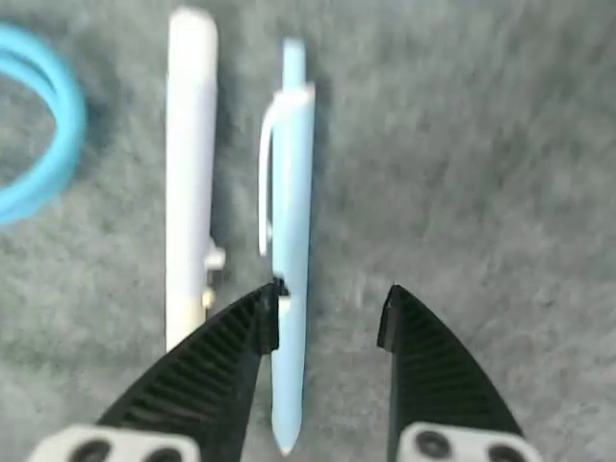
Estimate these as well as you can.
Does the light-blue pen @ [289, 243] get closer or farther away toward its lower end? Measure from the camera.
Farther away.
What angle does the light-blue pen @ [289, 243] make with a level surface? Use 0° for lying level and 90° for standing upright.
2 deg.
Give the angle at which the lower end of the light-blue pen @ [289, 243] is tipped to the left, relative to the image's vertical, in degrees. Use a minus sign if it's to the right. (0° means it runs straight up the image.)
0
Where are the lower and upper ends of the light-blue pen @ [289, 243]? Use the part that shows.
[288, 454] and [289, 38]
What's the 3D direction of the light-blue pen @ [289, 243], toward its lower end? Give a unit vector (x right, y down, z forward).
[-0.02, 0.93, 0.36]
